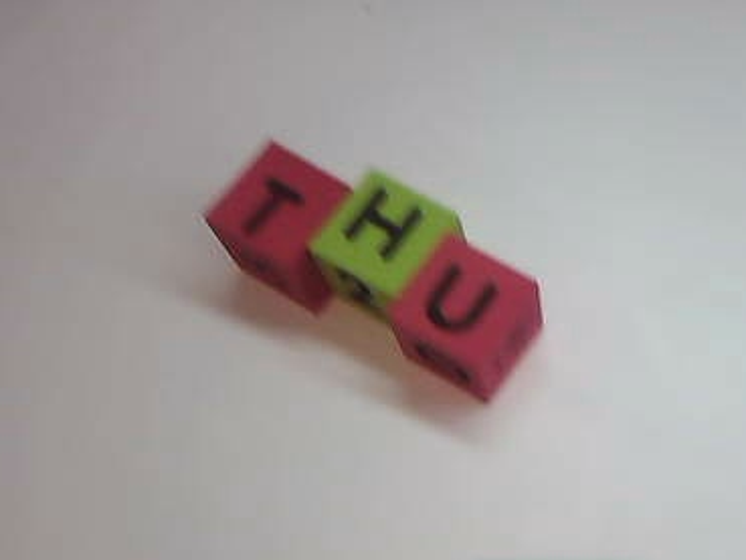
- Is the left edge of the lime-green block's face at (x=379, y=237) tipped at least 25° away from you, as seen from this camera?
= no
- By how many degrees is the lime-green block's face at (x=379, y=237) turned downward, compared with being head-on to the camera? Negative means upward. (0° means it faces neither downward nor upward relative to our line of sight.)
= -31
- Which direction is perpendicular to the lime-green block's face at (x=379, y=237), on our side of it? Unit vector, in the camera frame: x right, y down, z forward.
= (-0.21, -0.46, -0.86)
